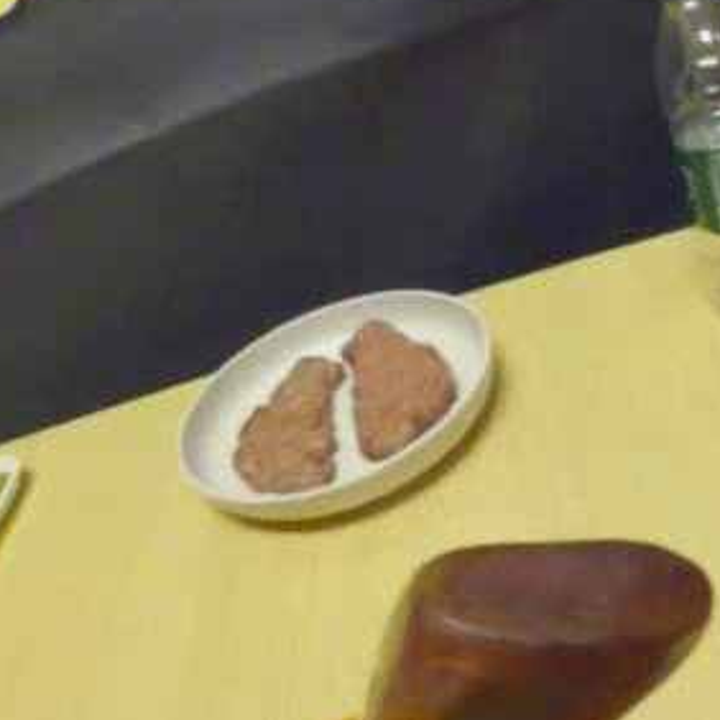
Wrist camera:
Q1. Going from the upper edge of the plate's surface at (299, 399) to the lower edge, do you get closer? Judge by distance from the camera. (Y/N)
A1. Y

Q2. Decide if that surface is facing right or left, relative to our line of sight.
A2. Left.

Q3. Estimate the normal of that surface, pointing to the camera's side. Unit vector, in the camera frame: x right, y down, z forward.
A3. [-0.41, -0.75, -0.52]

